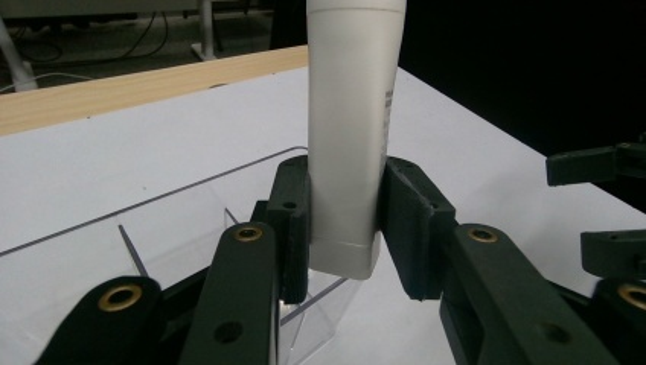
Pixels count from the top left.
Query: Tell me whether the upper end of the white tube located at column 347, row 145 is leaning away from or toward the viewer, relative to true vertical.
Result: Away.
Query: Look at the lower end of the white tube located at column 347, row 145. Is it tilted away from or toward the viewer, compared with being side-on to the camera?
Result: Away.
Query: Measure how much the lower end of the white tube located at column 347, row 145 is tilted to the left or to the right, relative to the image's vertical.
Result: Left by 1°.
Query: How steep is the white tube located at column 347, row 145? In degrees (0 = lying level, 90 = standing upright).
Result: 61°.
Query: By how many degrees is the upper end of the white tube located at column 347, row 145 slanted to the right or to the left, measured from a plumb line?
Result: Left by 18°.
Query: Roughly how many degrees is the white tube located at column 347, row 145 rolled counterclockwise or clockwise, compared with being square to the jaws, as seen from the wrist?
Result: 0°.
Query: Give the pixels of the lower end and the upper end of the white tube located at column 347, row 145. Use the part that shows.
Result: column 343, row 277 and column 350, row 0
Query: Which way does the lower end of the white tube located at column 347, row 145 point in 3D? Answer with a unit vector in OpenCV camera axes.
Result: [0.00, 0.95, 0.31]
